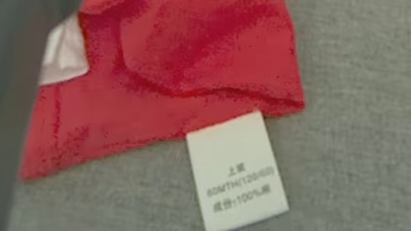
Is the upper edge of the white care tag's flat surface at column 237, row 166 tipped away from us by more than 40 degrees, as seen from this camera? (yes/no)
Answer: no
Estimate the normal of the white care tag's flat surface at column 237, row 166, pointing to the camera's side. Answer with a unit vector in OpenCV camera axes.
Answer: [-0.09, -0.45, -0.89]
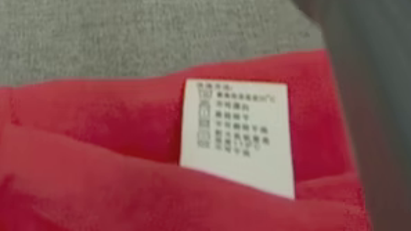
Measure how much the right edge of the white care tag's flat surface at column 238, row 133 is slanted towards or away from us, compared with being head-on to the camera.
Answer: away by 6 degrees
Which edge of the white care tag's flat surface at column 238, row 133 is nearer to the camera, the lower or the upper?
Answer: lower
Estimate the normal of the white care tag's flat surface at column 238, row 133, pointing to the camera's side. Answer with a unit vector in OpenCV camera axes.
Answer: [0.06, -0.27, -0.96]
